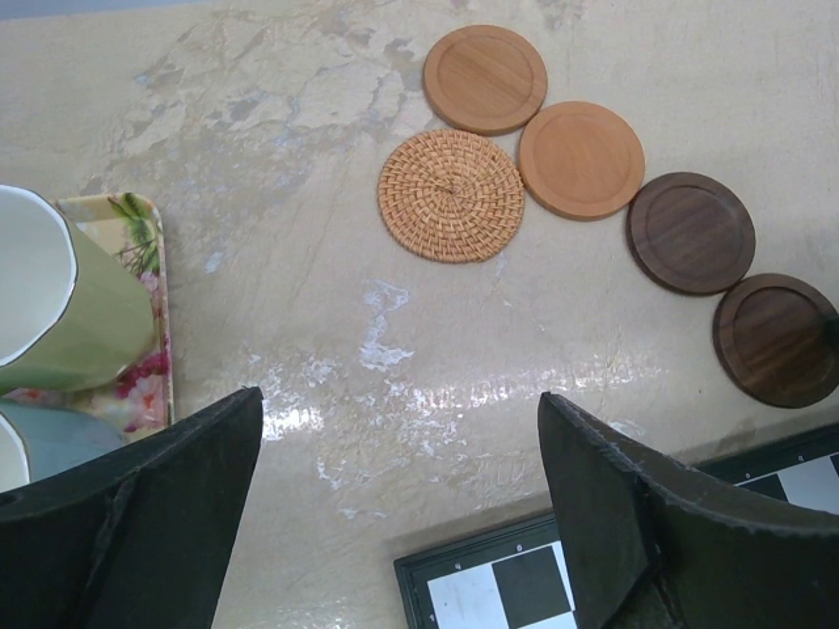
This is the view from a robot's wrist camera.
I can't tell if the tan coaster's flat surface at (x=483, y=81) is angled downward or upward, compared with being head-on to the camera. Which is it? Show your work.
Normal (right, down, forward): x=0.04, y=-0.23, z=-0.97
Result: upward
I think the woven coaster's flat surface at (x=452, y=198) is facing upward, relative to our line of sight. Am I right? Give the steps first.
Normal (right, down, forward): x=0.03, y=-0.23, z=-0.97
Result: yes
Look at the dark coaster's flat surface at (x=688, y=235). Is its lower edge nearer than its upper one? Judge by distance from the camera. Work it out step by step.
Normal (right, down, forward): x=0.04, y=-0.24, z=-0.97
Result: yes
